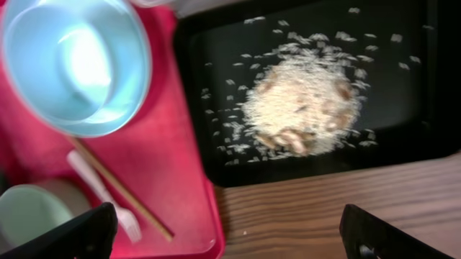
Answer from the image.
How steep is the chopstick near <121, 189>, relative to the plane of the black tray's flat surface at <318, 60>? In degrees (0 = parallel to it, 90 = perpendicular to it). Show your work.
Ends: right <172, 239>; left <68, 135>
Axis, left to right (right, down, forward): (0.65, 0.74, 0.14)
Other normal: (-0.12, 0.27, -0.96)
Result: 0°

